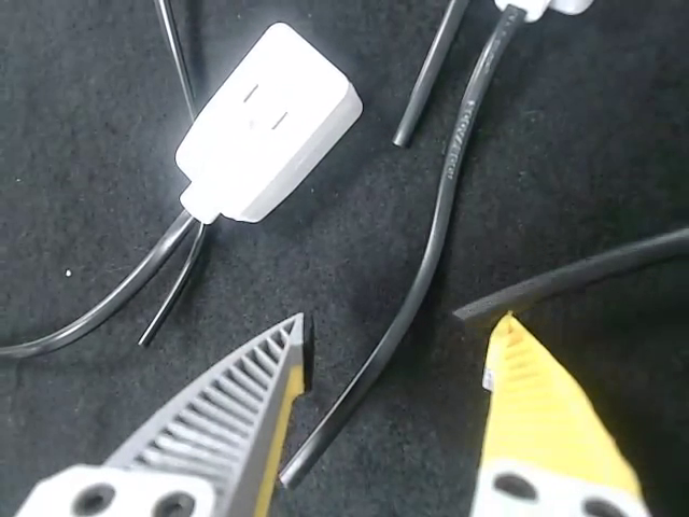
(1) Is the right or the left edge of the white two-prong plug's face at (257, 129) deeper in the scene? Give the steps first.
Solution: Normal (right, down, forward): (-0.25, -0.02, -0.97)
Result: The left edge.
